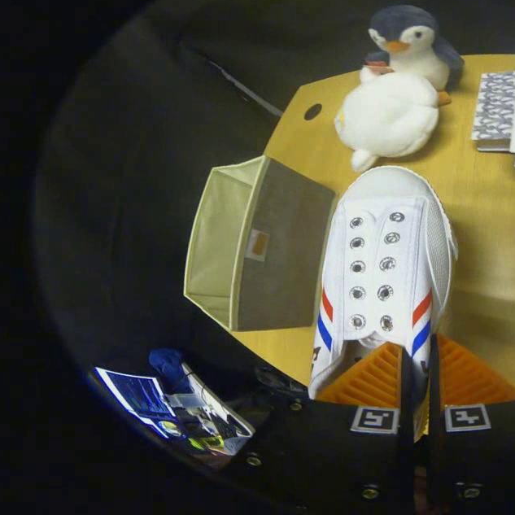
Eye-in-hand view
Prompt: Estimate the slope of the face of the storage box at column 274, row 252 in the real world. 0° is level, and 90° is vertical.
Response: 83 degrees.

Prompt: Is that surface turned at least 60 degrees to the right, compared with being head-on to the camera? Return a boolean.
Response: False

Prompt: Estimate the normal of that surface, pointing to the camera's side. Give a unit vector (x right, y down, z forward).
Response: [0.63, 0.11, -0.77]

